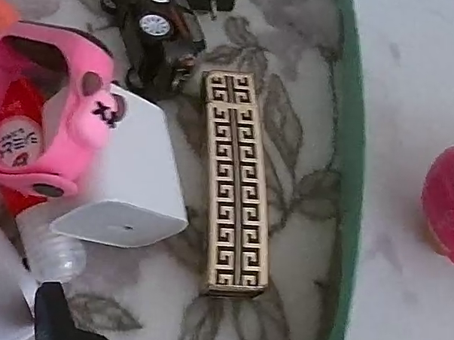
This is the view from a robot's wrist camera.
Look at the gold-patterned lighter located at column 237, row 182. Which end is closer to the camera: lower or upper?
Lower.

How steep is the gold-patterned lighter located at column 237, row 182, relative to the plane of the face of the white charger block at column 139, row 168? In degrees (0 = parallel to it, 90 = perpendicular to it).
7 degrees.

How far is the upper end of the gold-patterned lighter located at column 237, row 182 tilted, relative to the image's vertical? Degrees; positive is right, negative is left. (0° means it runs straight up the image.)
-2

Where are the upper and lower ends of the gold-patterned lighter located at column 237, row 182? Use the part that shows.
column 228, row 69 and column 236, row 297

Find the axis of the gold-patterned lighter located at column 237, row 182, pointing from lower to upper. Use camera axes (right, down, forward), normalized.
[-0.03, -0.91, 0.42]

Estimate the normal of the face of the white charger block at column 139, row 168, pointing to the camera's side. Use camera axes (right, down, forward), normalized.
[0.82, -0.37, -0.44]

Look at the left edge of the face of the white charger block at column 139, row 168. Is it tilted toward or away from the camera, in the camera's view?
Toward.

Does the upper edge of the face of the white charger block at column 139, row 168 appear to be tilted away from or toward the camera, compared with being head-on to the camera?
Away.

